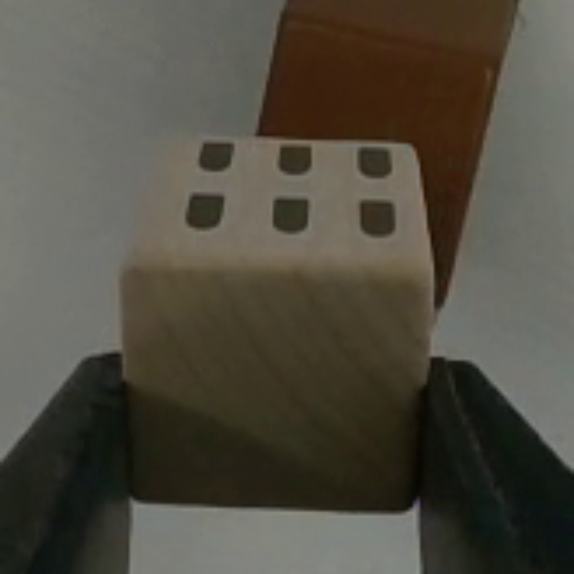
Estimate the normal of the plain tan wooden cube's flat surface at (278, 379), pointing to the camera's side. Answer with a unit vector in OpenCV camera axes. (-0.03, 0.42, -0.91)
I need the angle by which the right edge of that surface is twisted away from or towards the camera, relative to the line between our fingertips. 1 degree towards the camera
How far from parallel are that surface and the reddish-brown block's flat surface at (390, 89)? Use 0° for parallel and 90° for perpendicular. 7 degrees
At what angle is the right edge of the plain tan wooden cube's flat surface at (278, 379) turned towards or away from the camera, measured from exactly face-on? 2 degrees towards the camera
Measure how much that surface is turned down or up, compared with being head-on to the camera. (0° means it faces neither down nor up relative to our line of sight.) 29 degrees down
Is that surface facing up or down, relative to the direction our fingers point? up
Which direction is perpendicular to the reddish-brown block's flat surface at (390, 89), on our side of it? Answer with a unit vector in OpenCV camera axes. (-0.13, 0.34, -0.93)
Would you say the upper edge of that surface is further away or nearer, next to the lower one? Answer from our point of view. nearer
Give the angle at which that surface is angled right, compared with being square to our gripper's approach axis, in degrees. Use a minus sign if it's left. -8
